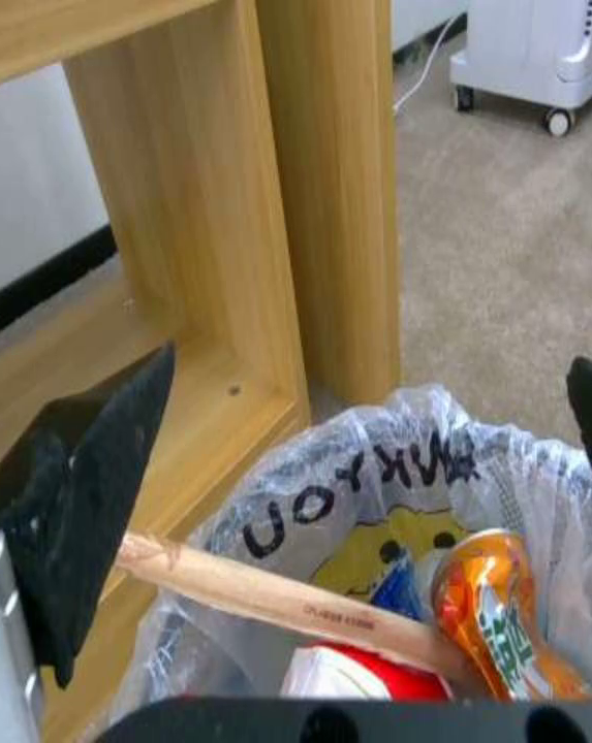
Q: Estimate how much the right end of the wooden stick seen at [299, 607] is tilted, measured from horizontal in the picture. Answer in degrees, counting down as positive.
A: 18
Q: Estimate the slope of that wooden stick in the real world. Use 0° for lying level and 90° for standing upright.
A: 29 deg
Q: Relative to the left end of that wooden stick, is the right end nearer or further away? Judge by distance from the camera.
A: Further away
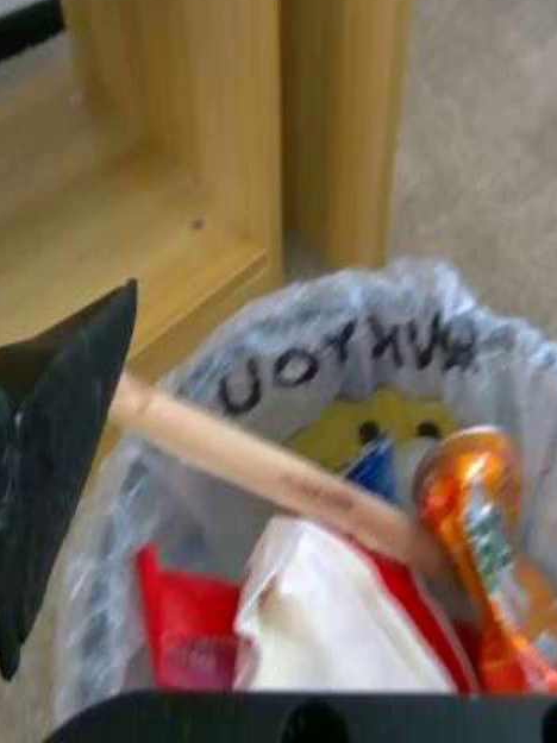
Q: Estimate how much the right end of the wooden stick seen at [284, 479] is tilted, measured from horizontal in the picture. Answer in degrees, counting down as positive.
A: 26
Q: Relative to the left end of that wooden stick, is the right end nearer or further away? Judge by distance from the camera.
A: Further away
